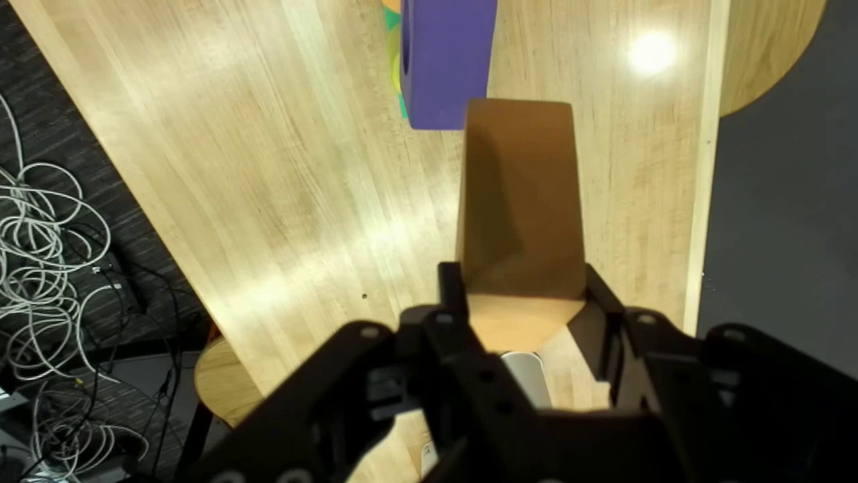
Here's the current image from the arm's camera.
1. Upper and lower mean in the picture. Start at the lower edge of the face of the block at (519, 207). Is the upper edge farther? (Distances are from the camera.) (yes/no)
Yes.
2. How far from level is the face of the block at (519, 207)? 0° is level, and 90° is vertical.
57°.
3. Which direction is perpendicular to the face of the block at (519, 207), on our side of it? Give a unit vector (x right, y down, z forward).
x=0.02, y=-0.41, z=-0.91
